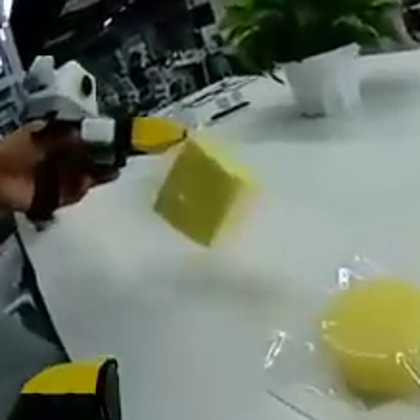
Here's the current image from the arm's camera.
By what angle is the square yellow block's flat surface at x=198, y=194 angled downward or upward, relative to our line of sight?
9° down
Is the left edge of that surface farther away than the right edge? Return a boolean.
True
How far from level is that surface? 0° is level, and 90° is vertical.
67°
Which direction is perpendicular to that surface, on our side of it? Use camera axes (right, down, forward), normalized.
x=-0.49, y=0.17, z=-0.85
